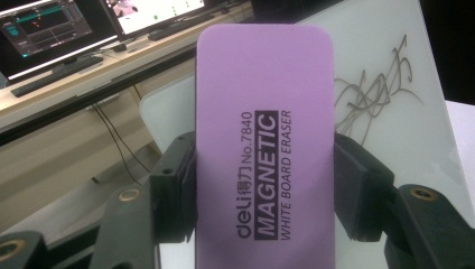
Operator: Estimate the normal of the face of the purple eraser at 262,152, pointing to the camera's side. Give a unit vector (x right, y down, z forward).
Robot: (0.02, 0.04, -1.00)
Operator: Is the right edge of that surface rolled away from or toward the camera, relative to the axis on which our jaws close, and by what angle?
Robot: 1 degree away.
